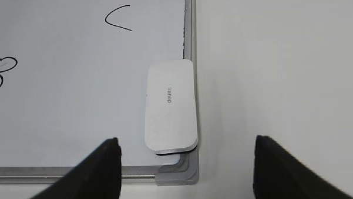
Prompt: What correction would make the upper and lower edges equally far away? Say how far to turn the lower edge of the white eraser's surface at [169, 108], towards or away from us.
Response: turn it away from us by 36°

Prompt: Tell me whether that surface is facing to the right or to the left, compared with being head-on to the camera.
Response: to the left

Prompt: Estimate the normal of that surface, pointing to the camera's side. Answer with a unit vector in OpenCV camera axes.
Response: [-0.14, -0.60, -0.79]

